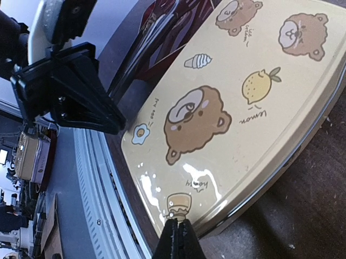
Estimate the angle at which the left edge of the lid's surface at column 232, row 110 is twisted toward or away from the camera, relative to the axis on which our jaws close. 40 deg away
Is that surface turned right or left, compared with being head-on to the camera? Left
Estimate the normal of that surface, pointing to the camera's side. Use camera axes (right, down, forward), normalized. [-0.67, -0.29, -0.68]
